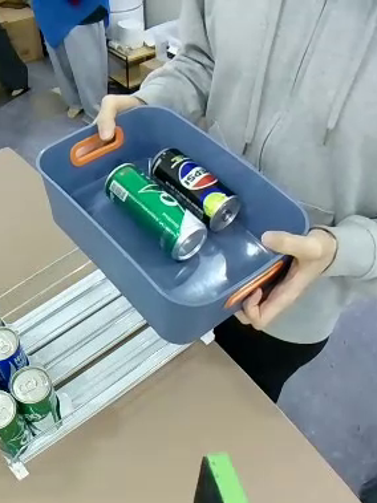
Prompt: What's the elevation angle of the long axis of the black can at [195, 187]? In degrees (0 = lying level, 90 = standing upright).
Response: 2°.

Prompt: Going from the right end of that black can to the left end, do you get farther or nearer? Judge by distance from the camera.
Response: Farther.

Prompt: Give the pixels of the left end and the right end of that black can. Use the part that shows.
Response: [156, 155] and [232, 220]

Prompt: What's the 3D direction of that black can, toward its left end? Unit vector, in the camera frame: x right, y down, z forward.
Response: x=-0.65, y=-0.64, z=0.41

